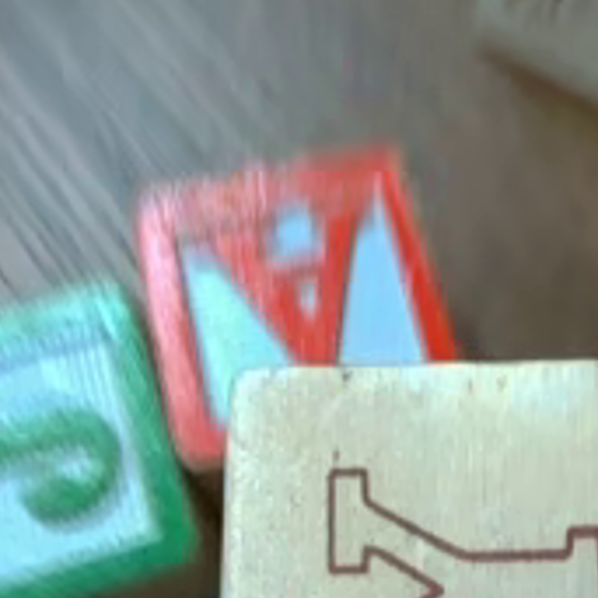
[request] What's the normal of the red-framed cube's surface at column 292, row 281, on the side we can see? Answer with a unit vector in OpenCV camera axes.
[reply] [-0.05, -0.34, -0.94]
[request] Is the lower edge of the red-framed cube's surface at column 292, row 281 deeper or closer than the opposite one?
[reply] Closer
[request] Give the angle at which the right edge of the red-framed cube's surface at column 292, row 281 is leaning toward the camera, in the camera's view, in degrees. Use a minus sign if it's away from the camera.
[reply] 4
